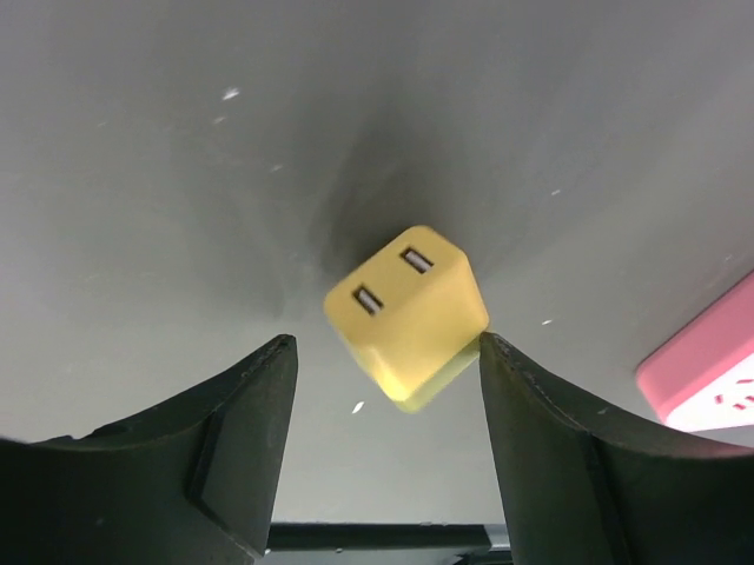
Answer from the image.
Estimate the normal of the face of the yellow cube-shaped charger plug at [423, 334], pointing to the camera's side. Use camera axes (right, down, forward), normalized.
(0.45, 0.39, -0.80)

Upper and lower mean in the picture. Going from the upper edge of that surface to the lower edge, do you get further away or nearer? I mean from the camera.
Further away

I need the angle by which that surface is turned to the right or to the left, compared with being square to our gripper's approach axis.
Right by 30 degrees

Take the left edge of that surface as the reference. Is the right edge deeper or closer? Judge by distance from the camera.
Deeper

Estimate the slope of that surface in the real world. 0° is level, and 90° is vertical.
22 degrees

